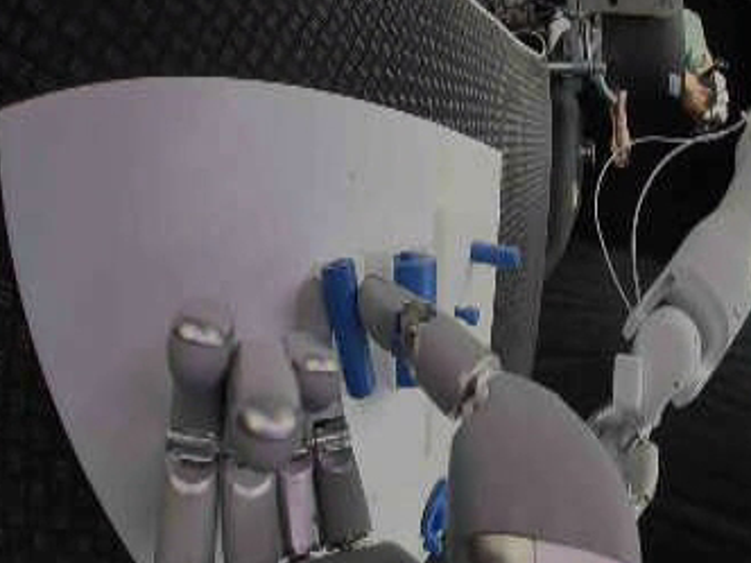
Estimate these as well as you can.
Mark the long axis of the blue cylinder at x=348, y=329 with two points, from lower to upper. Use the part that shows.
x=365, y=396 and x=332, y=261
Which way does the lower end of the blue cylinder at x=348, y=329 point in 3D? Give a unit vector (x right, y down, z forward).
(0.22, 0.91, 0.34)
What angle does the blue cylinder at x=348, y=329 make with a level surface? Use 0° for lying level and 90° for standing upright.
2 degrees.
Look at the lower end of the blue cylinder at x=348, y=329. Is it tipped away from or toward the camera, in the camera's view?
Away from the camera.
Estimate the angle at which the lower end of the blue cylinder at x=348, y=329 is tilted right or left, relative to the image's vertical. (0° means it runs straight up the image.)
Right by 14 degrees.
